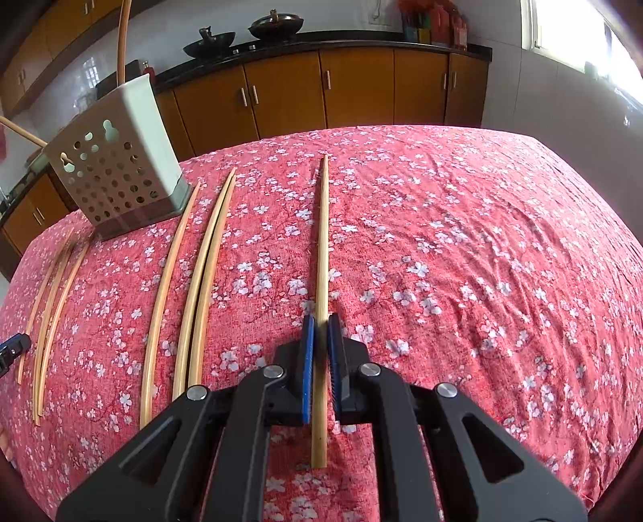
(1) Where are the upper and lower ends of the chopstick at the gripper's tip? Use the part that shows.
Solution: column 324, row 154 and column 318, row 468
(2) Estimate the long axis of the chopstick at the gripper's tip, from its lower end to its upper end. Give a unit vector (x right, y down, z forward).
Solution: (0.02, -0.76, 0.65)
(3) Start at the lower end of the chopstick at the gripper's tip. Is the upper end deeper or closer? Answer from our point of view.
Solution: deeper
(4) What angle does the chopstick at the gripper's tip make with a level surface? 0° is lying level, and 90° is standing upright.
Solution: 1°
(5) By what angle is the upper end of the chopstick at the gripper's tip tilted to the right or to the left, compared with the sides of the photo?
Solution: 1° right
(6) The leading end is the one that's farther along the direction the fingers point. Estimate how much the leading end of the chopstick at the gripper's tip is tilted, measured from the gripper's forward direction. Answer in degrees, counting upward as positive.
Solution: 34
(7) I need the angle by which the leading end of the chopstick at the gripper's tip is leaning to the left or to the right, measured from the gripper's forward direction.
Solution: 1° right
